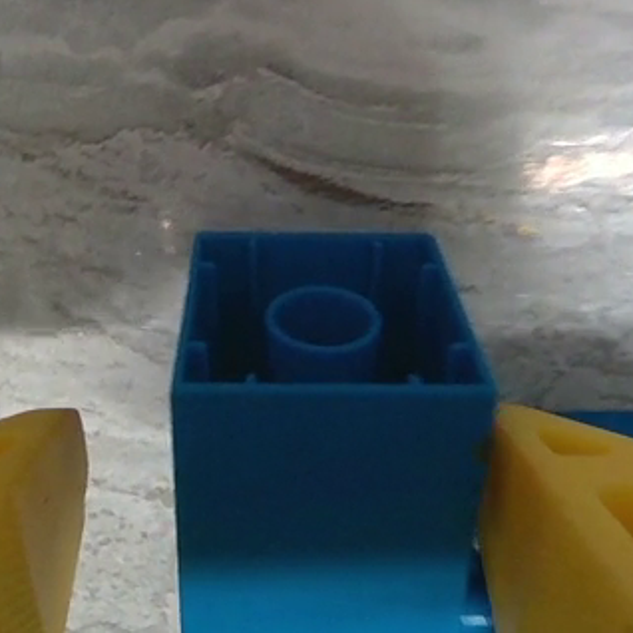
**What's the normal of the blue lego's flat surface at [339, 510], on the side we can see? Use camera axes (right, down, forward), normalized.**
x=0.08, y=0.59, z=-0.80

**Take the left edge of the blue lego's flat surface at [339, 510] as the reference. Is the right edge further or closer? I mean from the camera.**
further

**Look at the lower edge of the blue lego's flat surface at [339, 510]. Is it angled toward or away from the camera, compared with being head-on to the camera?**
away

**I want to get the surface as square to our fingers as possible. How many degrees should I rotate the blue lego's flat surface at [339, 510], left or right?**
turn it left by 2°

